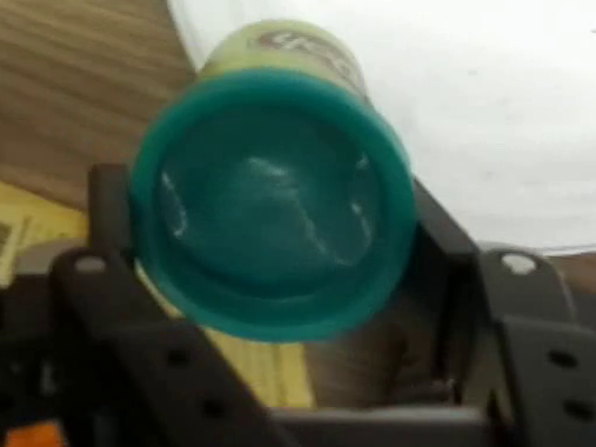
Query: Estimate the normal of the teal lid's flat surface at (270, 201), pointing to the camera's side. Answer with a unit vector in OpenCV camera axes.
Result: [0.08, 0.31, -0.95]
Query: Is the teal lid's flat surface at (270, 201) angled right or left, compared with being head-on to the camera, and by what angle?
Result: right by 3 degrees
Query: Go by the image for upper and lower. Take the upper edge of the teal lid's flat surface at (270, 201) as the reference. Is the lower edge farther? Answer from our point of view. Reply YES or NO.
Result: YES
